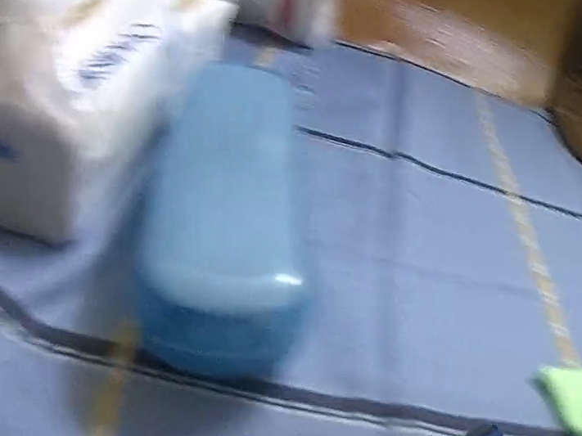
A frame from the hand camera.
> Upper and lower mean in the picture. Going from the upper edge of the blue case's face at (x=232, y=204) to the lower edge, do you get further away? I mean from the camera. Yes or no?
no
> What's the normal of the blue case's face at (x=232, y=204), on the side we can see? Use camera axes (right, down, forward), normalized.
[0.22, -0.78, -0.58]
